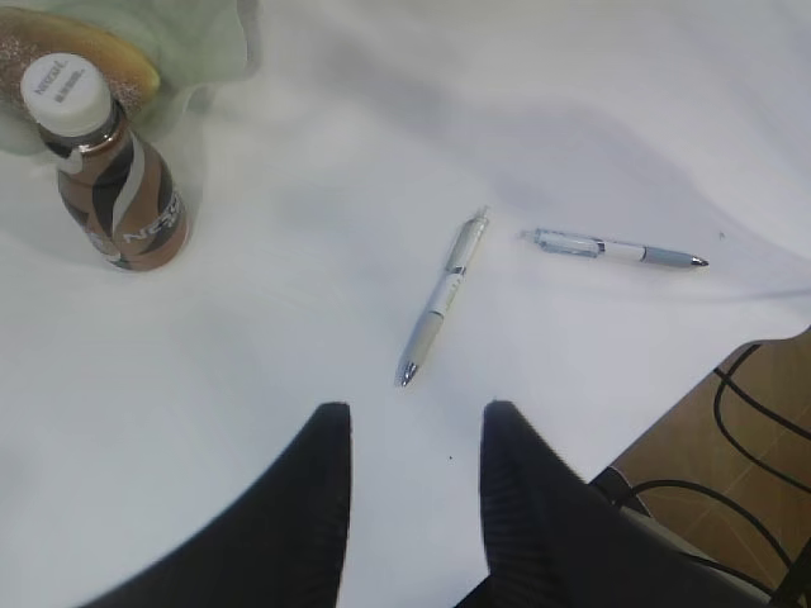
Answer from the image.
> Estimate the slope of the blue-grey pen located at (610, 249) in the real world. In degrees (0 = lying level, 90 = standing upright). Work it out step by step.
Ends: right (708, 262); left (522, 237)
Axis, left to right (right, down, forward): x=0.99, y=0.12, z=0.11
Up: x=0.18, y=-0.27, z=-0.95
Result: 2 deg.
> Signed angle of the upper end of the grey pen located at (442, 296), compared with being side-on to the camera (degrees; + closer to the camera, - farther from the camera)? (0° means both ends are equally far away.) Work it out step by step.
Ends: upper (484, 207); lower (401, 385)
Axis, lower to upper (right, down, forward): x=0.41, y=-0.85, z=0.32
Result: -21
